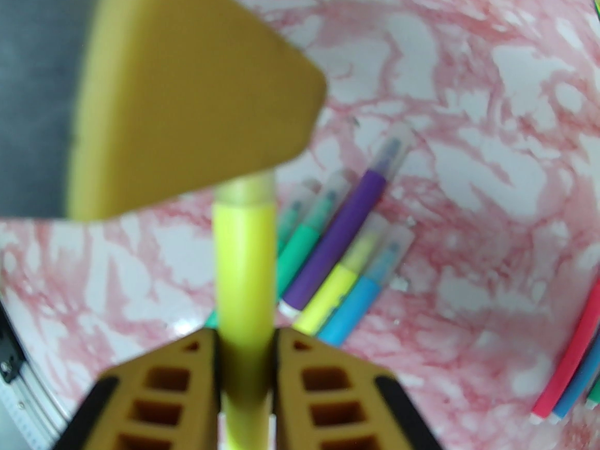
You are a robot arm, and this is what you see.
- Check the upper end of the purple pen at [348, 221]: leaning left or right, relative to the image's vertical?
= right
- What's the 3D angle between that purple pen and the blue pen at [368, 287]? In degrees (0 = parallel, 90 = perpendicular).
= 1°
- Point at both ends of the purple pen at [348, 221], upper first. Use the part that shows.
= [406, 125] and [283, 313]
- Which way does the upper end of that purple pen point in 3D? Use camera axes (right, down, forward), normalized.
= x=0.57, y=-0.82, z=0.06
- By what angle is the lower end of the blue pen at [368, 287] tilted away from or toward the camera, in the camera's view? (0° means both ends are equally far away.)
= toward by 1°
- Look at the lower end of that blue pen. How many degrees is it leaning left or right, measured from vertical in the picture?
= left by 34°
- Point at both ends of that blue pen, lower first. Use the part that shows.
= [326, 344] and [405, 227]
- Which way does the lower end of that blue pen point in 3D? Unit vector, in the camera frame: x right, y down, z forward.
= x=-0.56, y=0.83, z=-0.06
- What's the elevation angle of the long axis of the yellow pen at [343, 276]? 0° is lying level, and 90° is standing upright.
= 2°
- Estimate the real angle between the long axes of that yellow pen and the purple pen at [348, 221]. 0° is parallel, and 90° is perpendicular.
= 2°
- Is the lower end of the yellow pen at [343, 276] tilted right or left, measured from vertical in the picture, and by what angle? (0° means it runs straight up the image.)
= left by 33°
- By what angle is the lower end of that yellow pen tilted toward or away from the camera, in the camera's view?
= 0°
